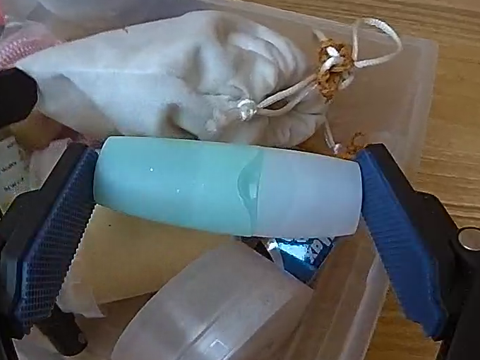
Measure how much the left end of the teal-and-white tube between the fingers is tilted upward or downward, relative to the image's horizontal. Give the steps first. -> Ends: left (x=95, y=170); right (x=364, y=201)
Result: up by 7°
